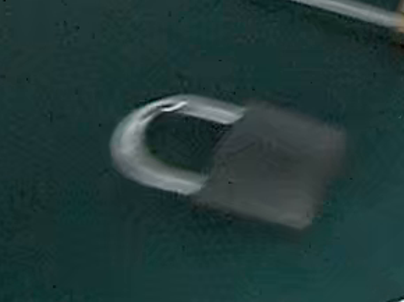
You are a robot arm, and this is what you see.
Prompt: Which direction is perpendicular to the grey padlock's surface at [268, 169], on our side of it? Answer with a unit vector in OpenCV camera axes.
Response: (0.06, -0.40, -0.91)

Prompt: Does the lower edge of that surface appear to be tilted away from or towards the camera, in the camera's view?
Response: Towards

